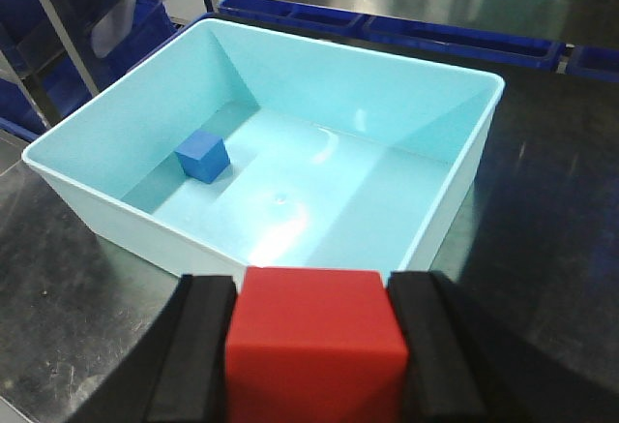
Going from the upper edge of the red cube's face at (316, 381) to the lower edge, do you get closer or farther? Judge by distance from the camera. Farther.
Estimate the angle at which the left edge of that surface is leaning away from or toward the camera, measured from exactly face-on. 4 degrees toward the camera.
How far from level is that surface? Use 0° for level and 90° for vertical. 66 degrees.
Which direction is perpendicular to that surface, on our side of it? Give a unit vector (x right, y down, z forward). [0.04, 0.42, -0.91]
